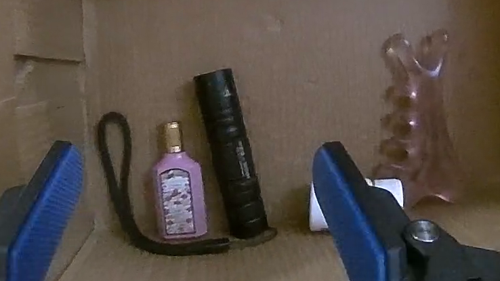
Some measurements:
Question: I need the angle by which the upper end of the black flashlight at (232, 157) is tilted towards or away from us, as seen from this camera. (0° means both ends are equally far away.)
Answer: towards us by 13°

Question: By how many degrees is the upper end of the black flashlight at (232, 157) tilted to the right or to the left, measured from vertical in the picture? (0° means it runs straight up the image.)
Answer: to the left by 13°

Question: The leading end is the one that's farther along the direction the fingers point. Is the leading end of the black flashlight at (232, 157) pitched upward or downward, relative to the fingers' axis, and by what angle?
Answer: upward by 69°

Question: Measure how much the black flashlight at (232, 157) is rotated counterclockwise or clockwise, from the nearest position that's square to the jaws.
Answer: counterclockwise by 14°

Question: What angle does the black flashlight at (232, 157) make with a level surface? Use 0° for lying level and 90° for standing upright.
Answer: 21°

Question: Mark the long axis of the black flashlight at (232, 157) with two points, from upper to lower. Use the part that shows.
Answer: (212, 71) and (251, 242)

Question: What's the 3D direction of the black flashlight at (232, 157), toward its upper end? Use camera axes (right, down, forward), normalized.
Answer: (-0.22, -0.96, -0.18)

